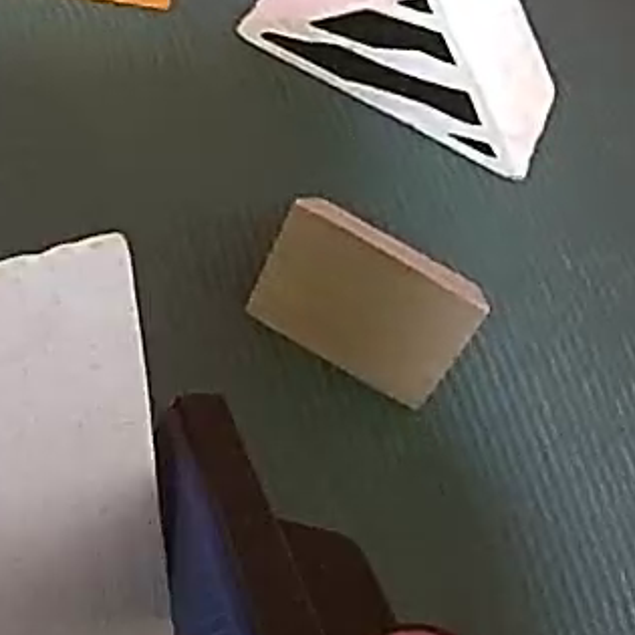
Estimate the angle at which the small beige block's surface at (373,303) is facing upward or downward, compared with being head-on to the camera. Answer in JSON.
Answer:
{"direction": "down", "degrees": 30}
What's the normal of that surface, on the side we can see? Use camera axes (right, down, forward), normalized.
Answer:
x=-0.31, y=0.48, z=-0.82
